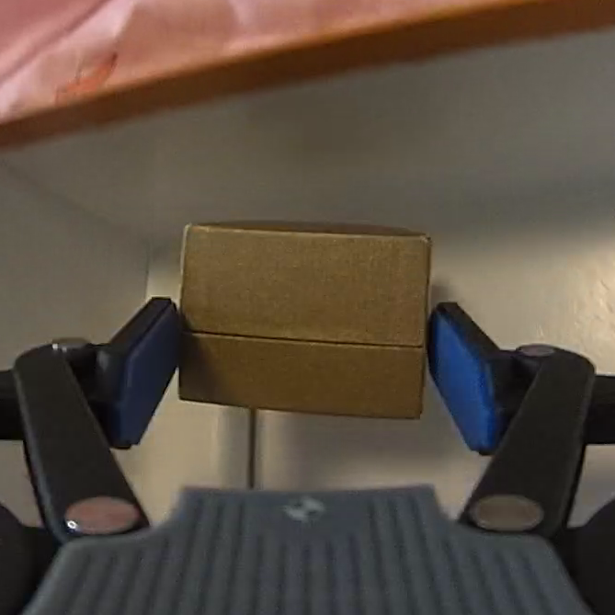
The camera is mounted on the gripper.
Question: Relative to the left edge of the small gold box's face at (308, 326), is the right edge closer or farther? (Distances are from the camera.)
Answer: Closer.

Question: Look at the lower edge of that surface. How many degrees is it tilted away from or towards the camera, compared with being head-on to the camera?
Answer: 5° away from the camera.

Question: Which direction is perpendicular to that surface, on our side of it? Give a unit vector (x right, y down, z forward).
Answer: (-0.19, 0.07, -0.98)

